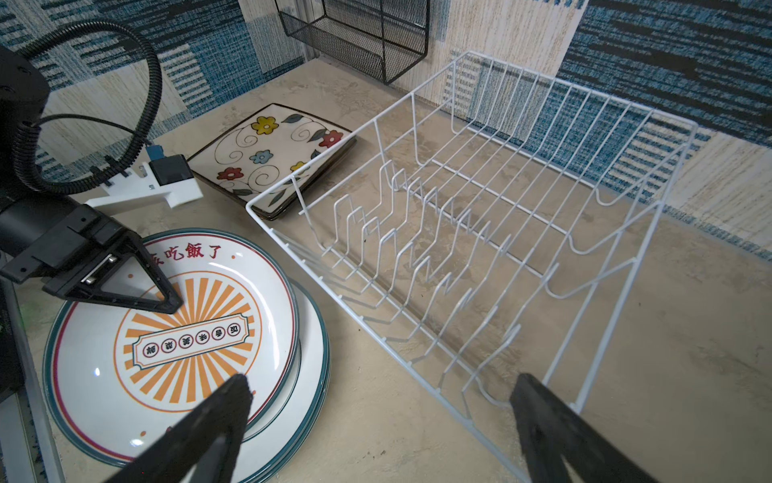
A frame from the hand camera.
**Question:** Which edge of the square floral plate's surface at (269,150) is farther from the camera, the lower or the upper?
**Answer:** upper

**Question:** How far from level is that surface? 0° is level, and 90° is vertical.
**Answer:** 1°

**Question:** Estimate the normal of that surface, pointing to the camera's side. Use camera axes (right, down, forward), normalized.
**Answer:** (-0.02, -0.57, -0.82)

